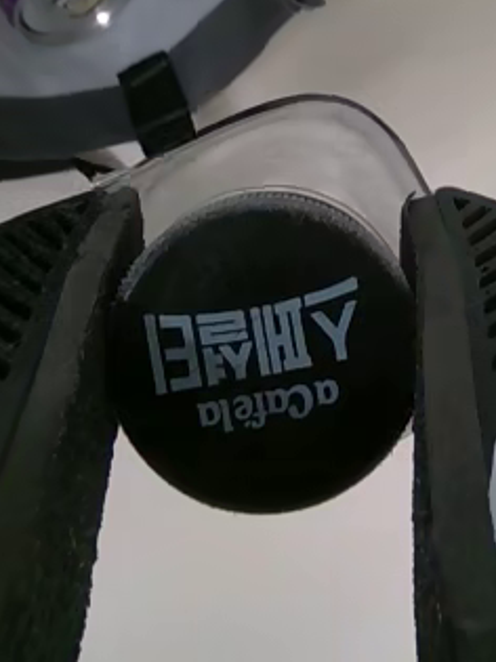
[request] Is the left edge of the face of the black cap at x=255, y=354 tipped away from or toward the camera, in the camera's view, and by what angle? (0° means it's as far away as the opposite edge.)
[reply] 4° away from the camera
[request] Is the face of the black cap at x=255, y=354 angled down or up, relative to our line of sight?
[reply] down
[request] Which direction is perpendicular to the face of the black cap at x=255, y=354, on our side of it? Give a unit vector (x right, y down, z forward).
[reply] [-0.08, 0.21, -0.98]
